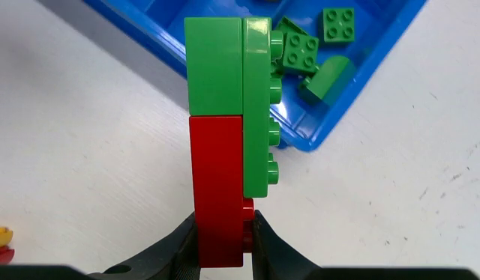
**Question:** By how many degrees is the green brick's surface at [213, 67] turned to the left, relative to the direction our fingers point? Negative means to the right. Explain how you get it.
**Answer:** Normal (right, down, forward): (0.04, 0.17, -0.98)
Fingers: (0.01, -0.67, 0.74)
Result: -3

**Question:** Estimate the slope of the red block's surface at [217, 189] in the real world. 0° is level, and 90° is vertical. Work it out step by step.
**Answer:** Normal (right, down, forward): (0.01, 0.18, -0.98)
Up: (0.10, -0.06, -0.99)
Result: 15°.

